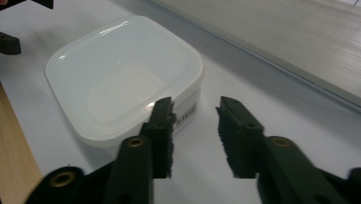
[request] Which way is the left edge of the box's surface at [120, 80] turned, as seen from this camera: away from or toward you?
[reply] Away.
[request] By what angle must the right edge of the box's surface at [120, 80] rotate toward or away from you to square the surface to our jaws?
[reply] Turn it 6° away from me.
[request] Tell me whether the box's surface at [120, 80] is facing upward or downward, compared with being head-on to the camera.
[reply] Up.
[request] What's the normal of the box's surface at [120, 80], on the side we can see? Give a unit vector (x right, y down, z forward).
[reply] [-0.09, -0.54, -0.84]
